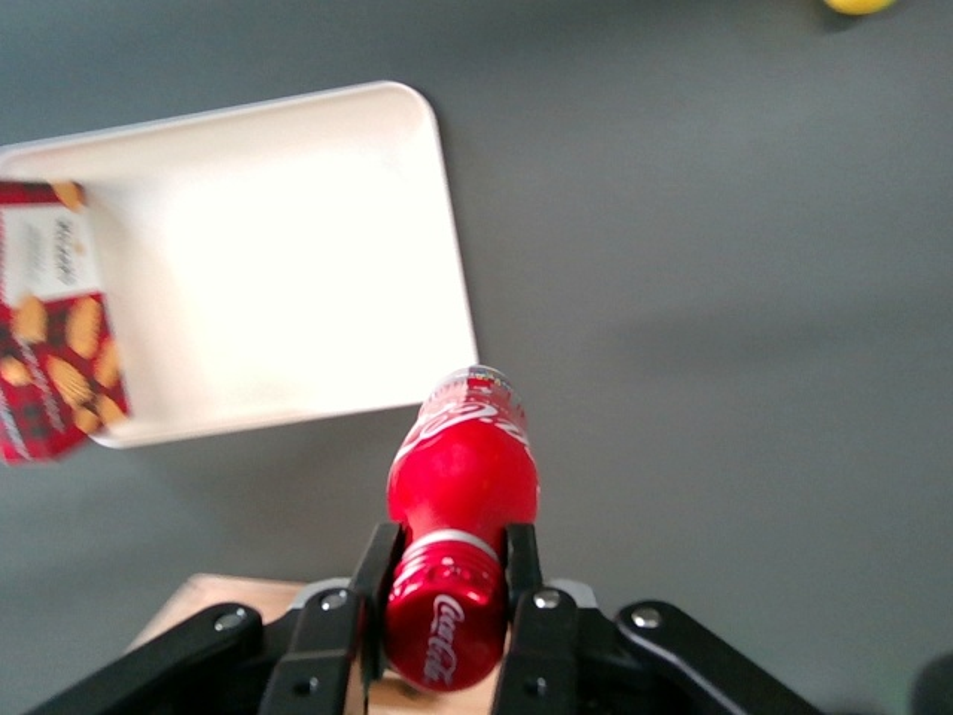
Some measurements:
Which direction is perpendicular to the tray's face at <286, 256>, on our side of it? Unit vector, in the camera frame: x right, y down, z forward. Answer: x=-0.02, y=0.25, z=-0.97
